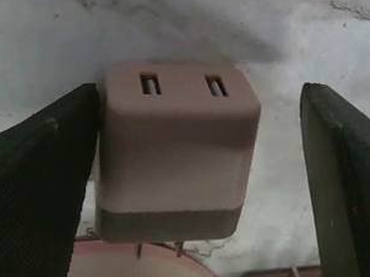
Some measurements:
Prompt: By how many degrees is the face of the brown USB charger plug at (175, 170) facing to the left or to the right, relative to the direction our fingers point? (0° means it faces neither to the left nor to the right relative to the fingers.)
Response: 8° to the right

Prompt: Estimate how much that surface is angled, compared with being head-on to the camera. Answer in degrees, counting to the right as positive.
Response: 4

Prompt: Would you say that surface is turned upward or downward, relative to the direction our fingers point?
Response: Upward

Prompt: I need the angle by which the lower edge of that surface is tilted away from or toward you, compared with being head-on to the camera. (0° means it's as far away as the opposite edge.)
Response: 38° away from me

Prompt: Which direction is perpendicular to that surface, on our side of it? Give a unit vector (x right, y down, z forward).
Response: (0.06, 0.56, -0.82)

